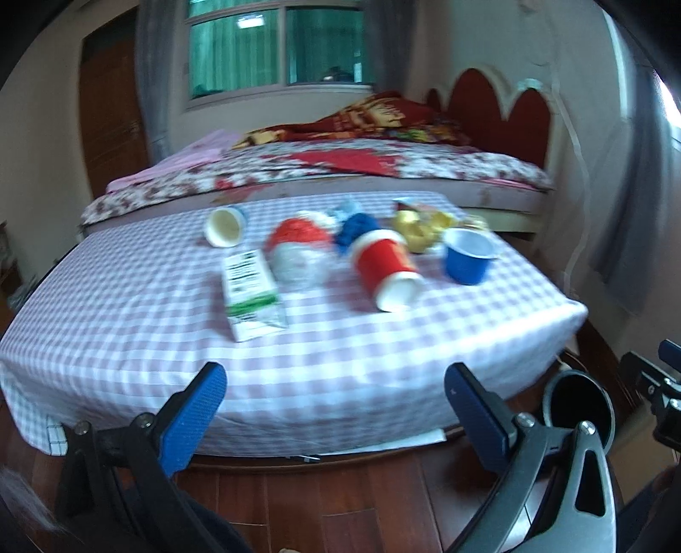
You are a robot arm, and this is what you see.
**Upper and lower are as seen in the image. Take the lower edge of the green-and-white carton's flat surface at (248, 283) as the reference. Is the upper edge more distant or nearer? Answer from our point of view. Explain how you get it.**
Normal (right, down, forward): x=-0.01, y=-0.84, z=-0.54
Result: more distant

